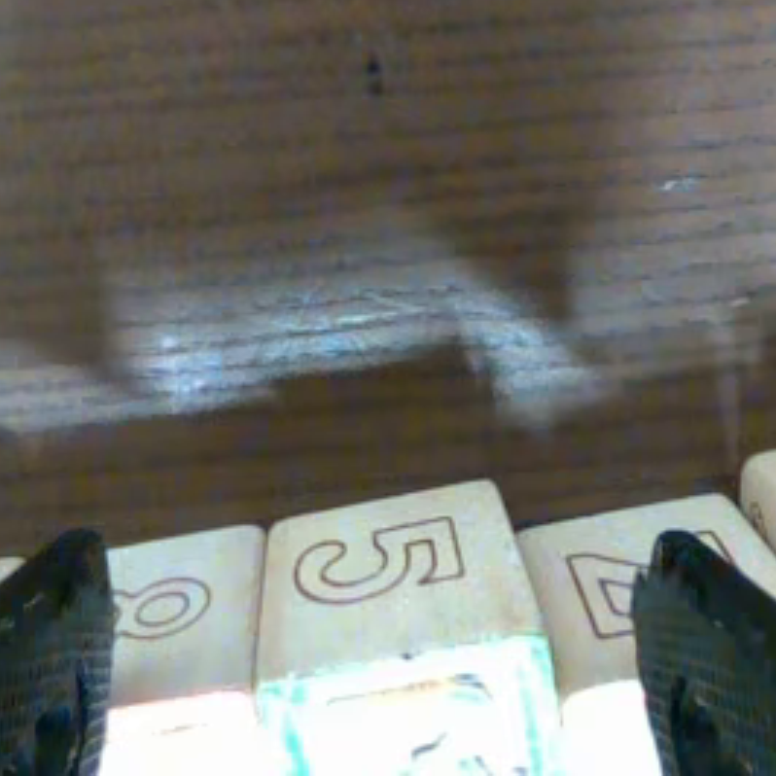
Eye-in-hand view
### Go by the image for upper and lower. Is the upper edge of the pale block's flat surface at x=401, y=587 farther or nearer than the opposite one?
farther

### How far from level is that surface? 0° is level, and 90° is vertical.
88 degrees

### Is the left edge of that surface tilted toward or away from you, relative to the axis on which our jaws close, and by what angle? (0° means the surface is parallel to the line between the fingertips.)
9 degrees away

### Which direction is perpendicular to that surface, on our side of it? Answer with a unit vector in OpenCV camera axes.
x=-0.14, y=-0.92, z=-0.38

